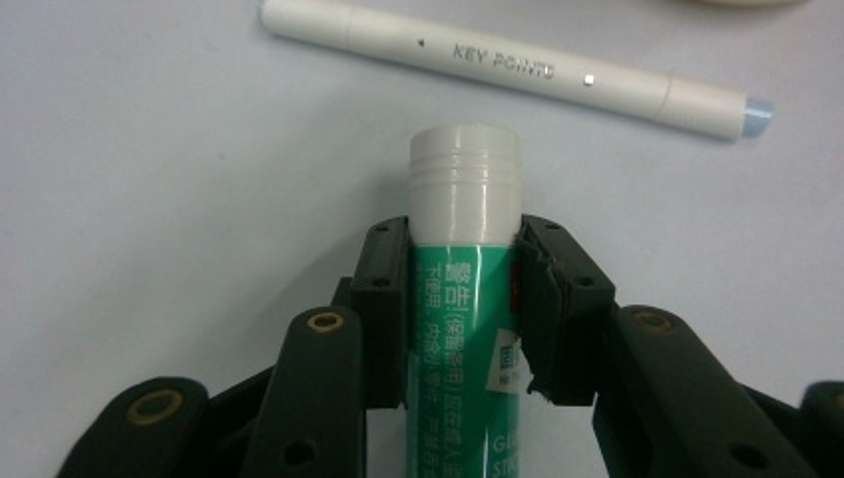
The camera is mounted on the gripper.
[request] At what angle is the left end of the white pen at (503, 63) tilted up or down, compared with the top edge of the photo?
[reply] up by 12°
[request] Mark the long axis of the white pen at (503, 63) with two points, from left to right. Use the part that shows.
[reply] (261, 12) and (768, 121)
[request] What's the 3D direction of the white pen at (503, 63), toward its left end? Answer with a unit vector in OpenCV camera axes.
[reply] (-0.96, -0.25, 0.10)
